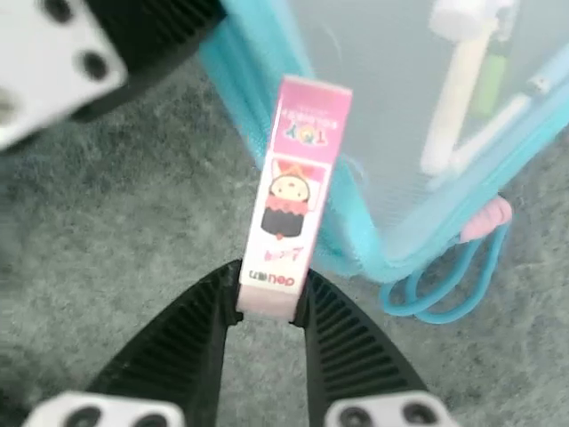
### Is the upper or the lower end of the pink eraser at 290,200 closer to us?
Upper.

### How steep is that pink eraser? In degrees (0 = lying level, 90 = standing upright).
1 deg.

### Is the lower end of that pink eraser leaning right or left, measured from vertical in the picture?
Left.

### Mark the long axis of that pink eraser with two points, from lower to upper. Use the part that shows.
262,315 and 319,81

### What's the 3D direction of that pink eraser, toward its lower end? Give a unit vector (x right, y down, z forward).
x=-0.23, y=0.95, z=0.21

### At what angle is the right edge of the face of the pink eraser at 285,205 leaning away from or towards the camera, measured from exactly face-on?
Away by 1 deg.

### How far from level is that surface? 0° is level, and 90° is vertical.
4 deg.

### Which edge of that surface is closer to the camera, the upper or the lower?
Upper.

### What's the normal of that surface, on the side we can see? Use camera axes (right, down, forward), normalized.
x=0.01, y=0.21, z=-0.98

